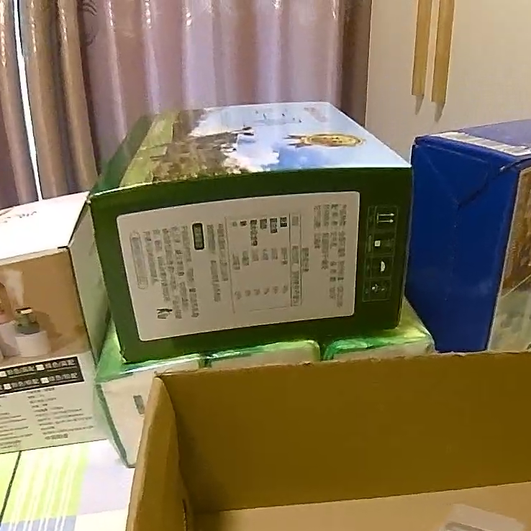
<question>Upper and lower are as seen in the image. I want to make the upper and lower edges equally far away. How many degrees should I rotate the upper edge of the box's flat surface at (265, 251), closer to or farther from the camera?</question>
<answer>Turn it farther from the camera by 23 degrees</answer>
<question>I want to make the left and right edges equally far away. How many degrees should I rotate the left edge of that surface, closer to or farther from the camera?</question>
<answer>Turn it farther from the camera by 6 degrees</answer>
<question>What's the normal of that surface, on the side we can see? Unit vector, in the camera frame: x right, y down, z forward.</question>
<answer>x=0.10, y=0.41, z=-0.90</answer>
